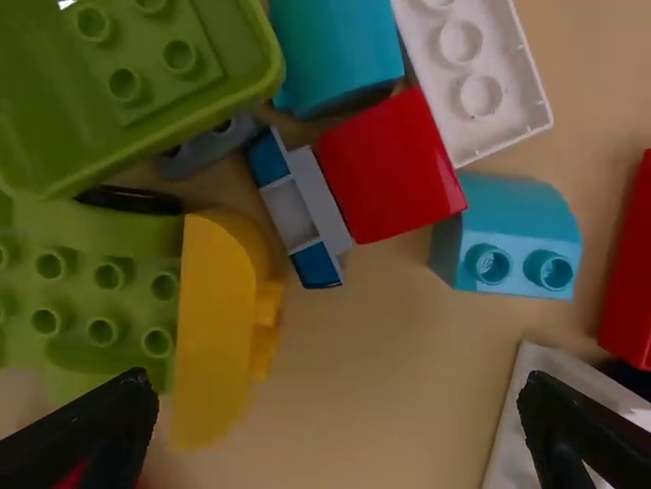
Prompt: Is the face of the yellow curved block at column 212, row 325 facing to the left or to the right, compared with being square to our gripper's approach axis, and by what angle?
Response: Right by 3°.

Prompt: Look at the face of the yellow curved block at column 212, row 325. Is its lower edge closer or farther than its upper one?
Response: Farther.

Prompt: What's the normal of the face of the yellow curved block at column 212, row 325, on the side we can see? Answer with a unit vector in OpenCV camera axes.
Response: x=0.03, y=0.14, z=-0.99

